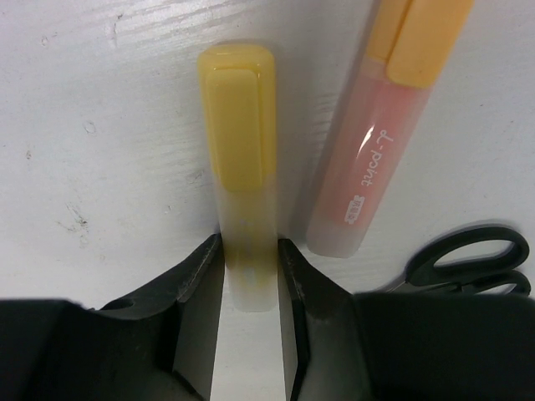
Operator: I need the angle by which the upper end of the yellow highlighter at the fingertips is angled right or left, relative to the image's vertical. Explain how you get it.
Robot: Ends: upper <232, 44>; lower <258, 311>
Result: Left by 5°.
